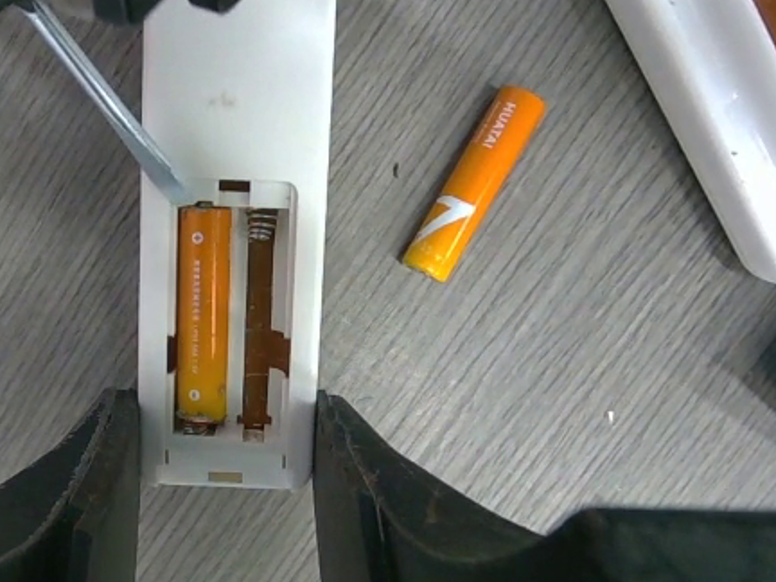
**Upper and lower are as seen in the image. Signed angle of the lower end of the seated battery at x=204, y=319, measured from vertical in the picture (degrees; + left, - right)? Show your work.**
Ends: lower x=200, y=432; upper x=208, y=206
Result: 2

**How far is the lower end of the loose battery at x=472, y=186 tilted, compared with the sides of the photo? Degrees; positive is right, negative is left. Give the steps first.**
Ends: lower x=421, y=274; upper x=528, y=90
Result: -30

